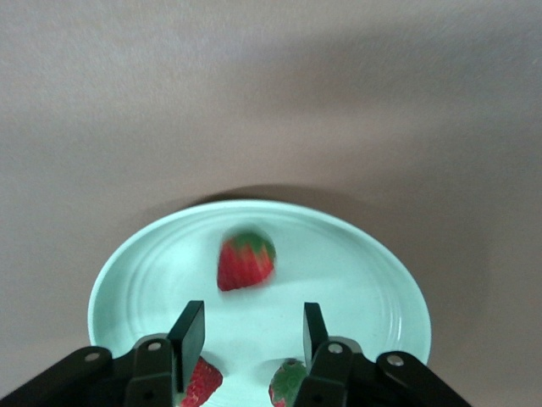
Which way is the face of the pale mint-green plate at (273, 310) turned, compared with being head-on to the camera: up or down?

Down

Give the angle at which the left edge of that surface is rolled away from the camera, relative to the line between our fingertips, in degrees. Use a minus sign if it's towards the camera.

3

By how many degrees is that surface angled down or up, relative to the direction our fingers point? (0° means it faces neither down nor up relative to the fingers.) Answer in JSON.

{"direction": "down", "degrees": 20}

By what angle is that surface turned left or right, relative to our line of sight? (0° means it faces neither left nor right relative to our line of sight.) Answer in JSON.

{"direction": "left", "degrees": 4}

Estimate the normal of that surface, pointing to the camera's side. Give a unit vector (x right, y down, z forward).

[-0.06, 0.42, -0.91]

